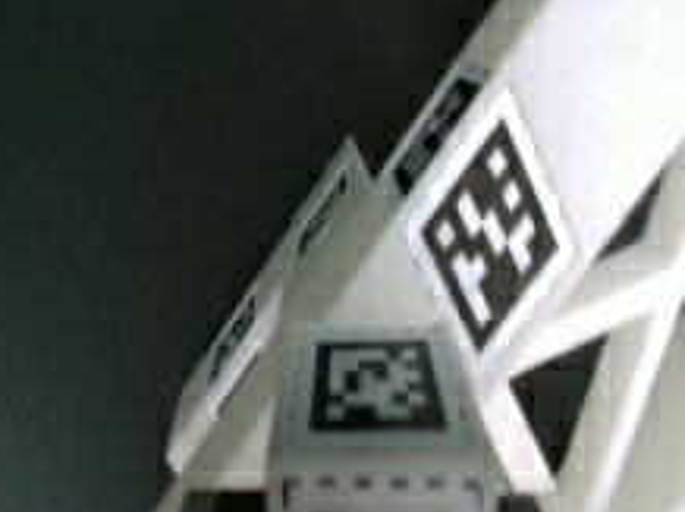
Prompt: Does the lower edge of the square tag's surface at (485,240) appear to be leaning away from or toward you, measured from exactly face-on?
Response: away

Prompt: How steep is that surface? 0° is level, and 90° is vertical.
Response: 1 degree

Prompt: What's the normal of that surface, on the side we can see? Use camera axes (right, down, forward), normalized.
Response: [0.00, 0.26, -0.97]

